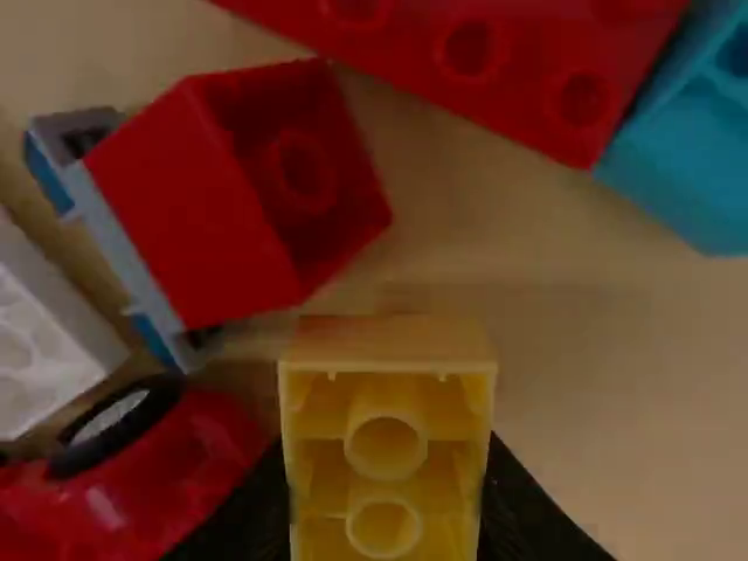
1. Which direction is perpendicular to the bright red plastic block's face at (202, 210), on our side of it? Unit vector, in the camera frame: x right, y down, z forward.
(-0.33, 0.39, -0.86)
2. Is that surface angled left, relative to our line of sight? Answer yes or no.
yes
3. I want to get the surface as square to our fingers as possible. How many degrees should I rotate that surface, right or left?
turn it 18 deg right
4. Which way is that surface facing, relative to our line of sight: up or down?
down
